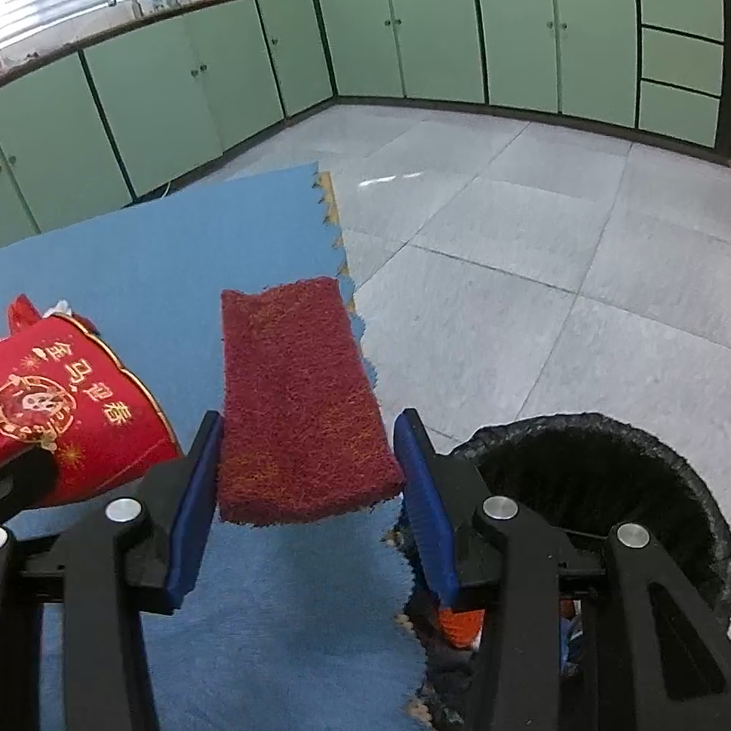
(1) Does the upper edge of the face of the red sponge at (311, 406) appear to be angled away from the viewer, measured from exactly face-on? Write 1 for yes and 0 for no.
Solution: 1
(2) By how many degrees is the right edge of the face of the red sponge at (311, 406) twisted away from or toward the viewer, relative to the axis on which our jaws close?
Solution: toward by 5°
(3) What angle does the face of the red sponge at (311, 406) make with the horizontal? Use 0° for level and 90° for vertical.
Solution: 8°
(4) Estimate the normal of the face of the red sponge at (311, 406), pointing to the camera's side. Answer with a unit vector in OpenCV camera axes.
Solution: [-0.01, -0.63, -0.77]
